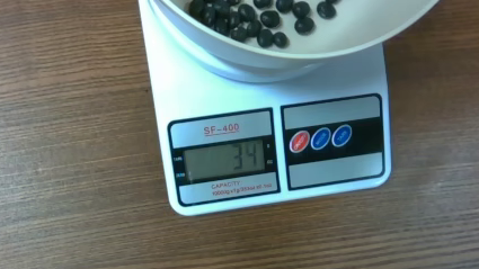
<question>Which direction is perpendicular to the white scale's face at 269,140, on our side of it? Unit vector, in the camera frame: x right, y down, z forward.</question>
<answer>[0.18, -0.03, -0.98]</answer>
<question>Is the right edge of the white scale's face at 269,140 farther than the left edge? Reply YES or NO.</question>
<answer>YES</answer>
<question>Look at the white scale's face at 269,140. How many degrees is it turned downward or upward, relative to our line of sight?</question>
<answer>0 deg</answer>
